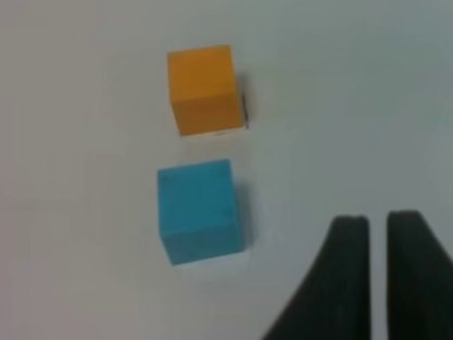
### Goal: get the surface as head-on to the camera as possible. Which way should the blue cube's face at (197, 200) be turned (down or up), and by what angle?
turn it 29° down

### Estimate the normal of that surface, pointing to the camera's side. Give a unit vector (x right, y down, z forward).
(-0.08, -0.52, -0.85)

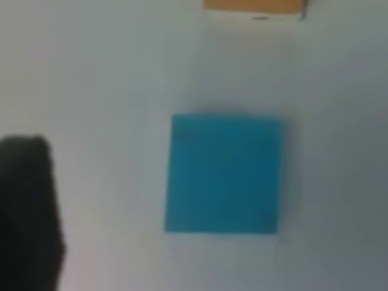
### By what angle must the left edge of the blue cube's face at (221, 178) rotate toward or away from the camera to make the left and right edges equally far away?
turn it 4° away from the camera

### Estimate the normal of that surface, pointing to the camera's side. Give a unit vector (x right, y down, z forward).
(0.05, -0.09, -0.99)

